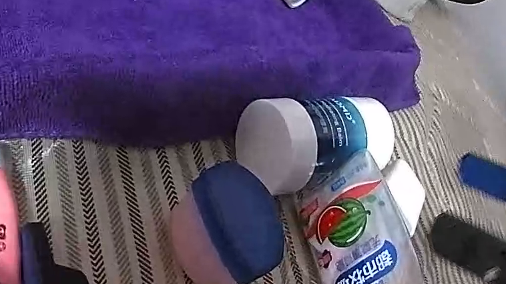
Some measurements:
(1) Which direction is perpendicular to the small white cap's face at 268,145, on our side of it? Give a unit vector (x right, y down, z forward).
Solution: (-0.73, 0.08, -0.67)
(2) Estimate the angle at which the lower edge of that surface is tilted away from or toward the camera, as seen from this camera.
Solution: 7° away
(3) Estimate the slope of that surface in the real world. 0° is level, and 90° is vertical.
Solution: 86°
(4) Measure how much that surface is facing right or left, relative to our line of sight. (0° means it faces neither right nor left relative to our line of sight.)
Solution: 45° left
